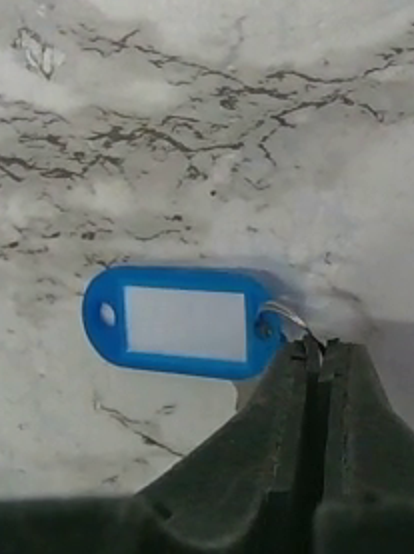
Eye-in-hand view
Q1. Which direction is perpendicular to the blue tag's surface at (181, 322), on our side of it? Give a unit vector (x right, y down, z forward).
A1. x=-0.45, y=0.20, z=-0.87

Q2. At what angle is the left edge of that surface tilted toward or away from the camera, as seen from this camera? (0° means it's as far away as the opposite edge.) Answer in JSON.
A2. {"direction": "away", "degrees": 29}

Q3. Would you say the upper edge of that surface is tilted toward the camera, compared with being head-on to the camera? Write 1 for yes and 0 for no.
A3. 1

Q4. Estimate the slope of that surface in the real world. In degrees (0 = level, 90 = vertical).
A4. 5 deg

